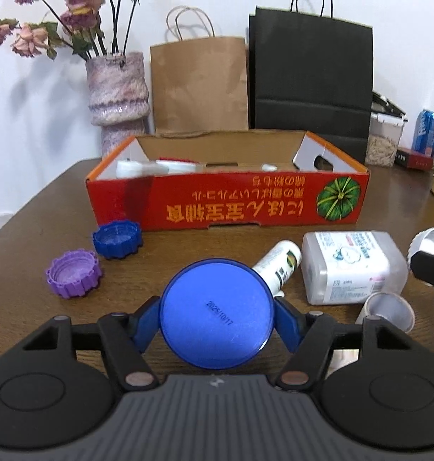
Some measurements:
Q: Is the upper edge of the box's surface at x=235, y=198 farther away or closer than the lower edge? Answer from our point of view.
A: Closer
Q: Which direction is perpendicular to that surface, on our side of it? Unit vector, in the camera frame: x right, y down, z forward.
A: x=0.05, y=0.58, z=-0.81
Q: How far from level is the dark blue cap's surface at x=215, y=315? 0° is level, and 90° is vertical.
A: 30 degrees
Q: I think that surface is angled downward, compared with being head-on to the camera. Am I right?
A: No
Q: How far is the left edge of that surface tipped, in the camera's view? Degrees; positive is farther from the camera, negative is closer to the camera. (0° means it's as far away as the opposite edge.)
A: 3
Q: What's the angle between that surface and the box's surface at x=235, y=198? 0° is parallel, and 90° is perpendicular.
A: 63 degrees
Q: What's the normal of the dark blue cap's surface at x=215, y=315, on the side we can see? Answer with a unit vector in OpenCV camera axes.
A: x=-0.04, y=-0.46, z=-0.89
